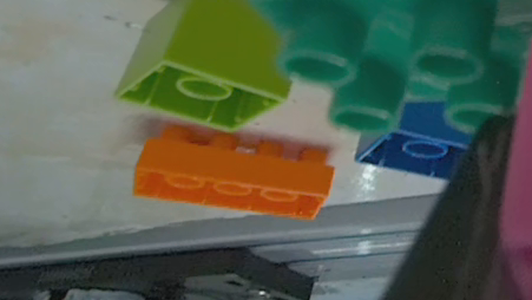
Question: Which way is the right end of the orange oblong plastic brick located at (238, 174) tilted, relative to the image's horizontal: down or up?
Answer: down

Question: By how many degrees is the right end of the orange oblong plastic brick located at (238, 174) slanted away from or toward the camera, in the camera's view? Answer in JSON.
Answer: {"direction": "toward", "degrees": 5}

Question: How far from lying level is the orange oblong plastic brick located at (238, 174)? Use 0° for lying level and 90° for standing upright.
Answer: 0 deg

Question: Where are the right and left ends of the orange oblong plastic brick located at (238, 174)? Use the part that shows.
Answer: (331, 190) and (139, 158)

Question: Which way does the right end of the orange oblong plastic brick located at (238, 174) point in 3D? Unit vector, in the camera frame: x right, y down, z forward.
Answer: (0.96, 0.25, -0.07)

